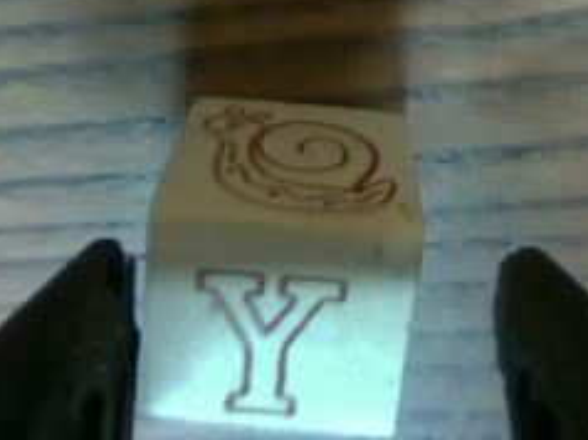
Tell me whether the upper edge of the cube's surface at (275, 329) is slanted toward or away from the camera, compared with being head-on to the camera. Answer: Toward the camera.
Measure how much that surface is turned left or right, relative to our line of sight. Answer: 6 deg left.
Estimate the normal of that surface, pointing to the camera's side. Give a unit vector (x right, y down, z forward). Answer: (-0.08, 0.38, -0.92)
